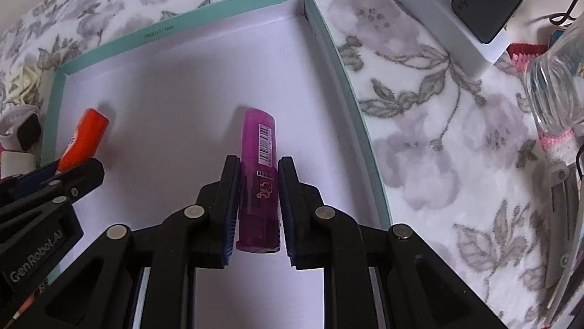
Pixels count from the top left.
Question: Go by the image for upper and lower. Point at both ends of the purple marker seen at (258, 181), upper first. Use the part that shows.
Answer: (257, 108) and (259, 253)

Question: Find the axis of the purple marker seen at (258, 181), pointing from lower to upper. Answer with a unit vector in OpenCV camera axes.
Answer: (-0.09, -0.84, 0.53)

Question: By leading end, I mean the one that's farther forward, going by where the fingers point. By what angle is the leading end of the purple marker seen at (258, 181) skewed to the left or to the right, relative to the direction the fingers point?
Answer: 0°

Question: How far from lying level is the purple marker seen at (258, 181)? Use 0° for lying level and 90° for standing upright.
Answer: 22°

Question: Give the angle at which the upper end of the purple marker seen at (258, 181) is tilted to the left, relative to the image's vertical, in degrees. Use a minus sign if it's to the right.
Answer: 1

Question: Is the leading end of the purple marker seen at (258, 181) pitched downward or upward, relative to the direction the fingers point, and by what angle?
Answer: 28° up

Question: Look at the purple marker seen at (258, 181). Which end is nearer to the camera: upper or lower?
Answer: lower

